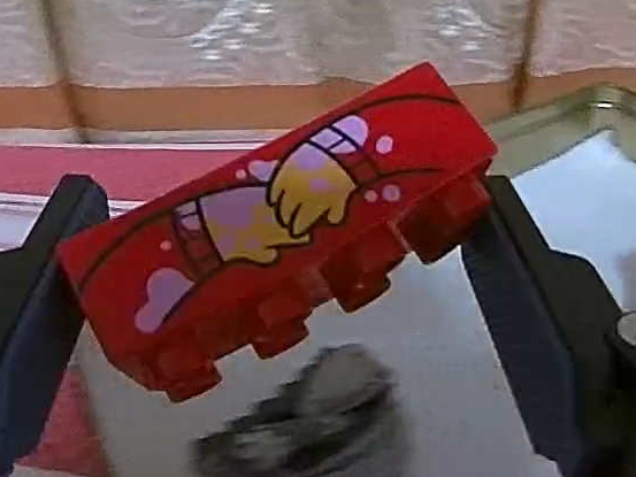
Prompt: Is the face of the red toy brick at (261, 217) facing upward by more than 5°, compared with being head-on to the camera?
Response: yes

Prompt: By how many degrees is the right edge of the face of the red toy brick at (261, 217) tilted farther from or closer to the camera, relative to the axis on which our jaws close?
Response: 0°

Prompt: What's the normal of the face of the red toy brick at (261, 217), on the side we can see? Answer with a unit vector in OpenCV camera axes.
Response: x=0.05, y=-0.33, z=-0.94

